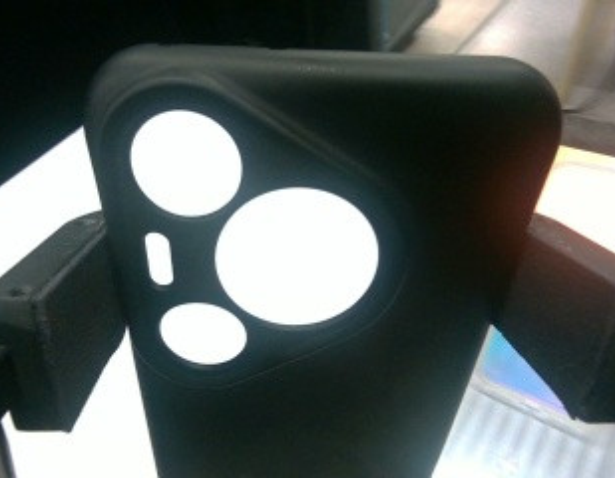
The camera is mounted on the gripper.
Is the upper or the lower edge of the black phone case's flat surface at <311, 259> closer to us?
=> the upper edge
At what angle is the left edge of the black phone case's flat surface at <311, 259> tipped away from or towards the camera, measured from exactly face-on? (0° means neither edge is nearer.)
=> 4 deg towards the camera
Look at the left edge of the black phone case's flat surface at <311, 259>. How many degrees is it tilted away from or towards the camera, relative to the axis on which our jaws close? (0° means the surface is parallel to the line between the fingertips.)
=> 1 deg away from the camera
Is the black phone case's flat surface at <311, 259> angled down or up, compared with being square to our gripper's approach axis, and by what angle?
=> 5 deg down
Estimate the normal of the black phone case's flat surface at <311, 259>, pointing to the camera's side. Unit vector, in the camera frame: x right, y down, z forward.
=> x=0.06, y=0.39, z=-0.92
